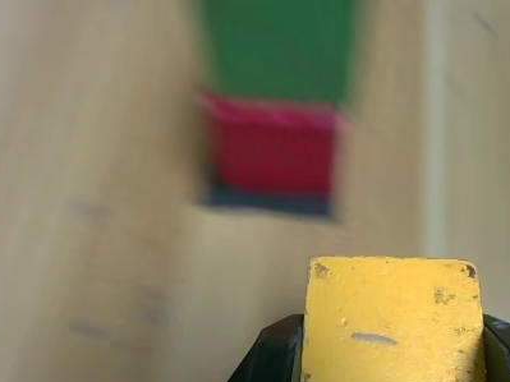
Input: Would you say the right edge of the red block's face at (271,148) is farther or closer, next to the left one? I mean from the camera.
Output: closer
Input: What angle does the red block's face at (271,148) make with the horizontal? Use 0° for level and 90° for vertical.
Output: 88°
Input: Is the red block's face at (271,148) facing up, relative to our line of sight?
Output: no
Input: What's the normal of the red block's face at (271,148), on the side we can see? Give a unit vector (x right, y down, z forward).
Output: (-0.12, 0.80, -0.59)
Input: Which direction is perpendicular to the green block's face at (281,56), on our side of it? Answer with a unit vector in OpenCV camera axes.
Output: (-0.10, 0.81, -0.58)
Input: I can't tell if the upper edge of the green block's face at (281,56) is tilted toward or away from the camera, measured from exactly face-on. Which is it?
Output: toward the camera
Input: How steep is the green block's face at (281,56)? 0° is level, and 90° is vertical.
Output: 89°
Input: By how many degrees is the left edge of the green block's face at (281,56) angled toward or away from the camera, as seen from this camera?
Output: away from the camera by 6°
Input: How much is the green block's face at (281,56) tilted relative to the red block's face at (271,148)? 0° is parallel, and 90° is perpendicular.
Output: 2°
